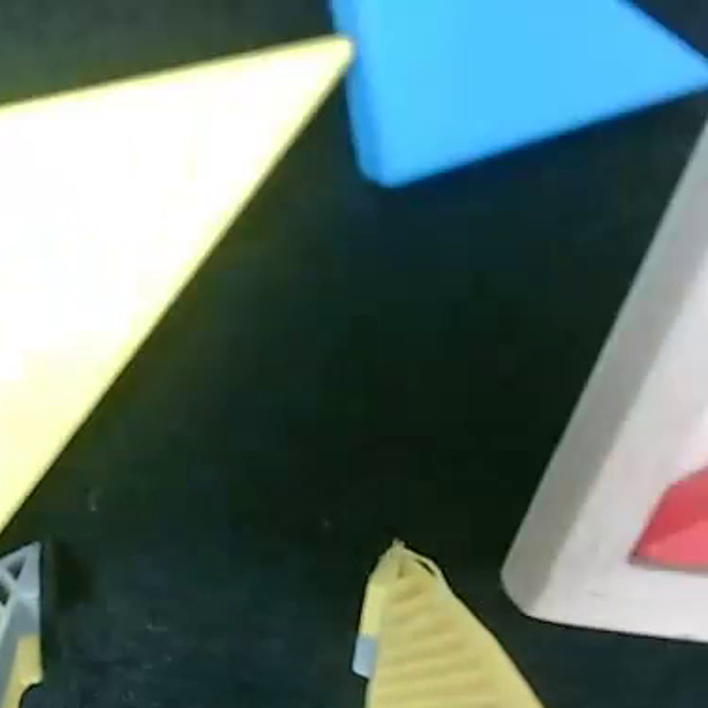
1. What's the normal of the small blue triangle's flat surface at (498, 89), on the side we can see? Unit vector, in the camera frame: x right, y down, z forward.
(0.28, 0.31, -0.91)
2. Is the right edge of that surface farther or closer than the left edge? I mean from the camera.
farther
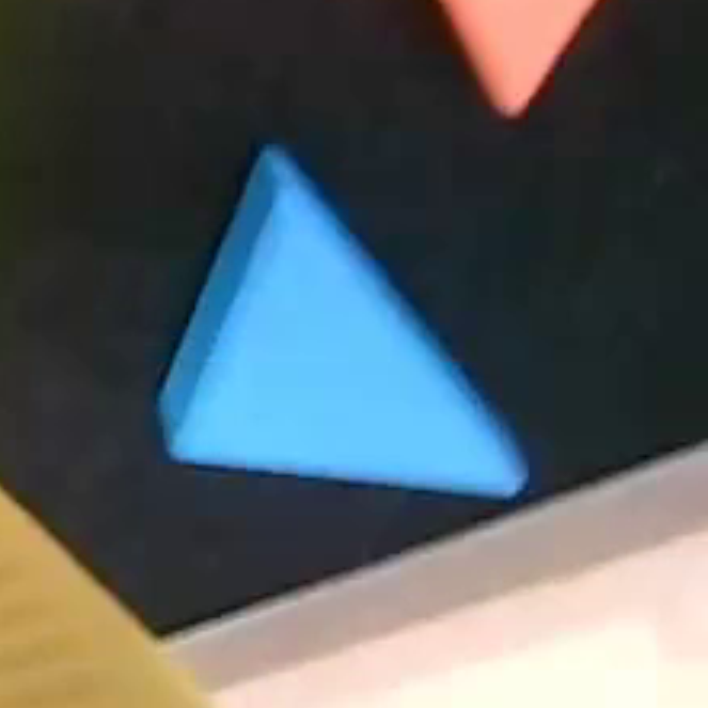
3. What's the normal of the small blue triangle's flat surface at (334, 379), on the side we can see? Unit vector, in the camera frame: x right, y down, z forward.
(0.27, 0.70, -0.66)
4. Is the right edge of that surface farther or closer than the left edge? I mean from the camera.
farther
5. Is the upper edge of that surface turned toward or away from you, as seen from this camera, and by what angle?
toward by 48 degrees
